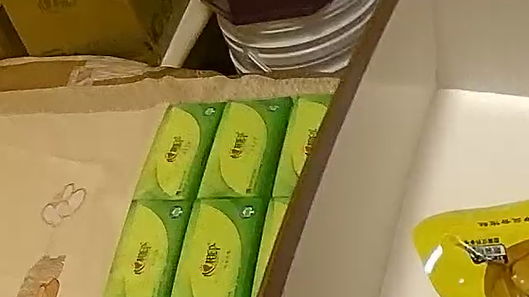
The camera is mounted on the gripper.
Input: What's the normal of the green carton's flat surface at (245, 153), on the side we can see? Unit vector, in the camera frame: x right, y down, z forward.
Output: [-0.31, -0.64, -0.70]
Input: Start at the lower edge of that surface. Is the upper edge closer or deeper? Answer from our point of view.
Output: Deeper.
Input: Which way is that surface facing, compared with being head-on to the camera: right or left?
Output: Left.
